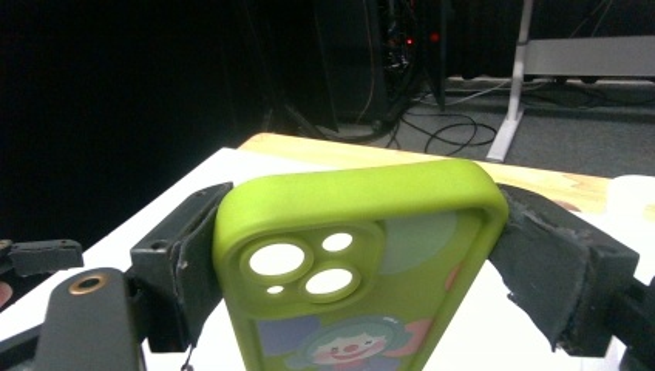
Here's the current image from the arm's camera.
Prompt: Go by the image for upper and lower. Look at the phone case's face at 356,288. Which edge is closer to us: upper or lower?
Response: Upper

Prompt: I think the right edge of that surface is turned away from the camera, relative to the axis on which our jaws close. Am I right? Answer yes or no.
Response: Yes

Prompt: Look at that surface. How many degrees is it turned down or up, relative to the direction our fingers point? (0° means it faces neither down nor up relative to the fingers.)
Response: 21° down

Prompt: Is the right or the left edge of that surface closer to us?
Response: Left

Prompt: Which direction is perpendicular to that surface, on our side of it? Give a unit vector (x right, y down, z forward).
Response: [0.18, 0.61, -0.77]

